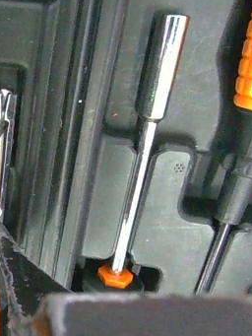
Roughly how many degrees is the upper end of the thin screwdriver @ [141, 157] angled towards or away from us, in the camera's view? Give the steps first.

Ends: upper [172, 14]; lower [113, 287]
Axis, lower to upper (right, down, forward): x=0.17, y=-0.93, z=-0.32
Result: towards by 18°

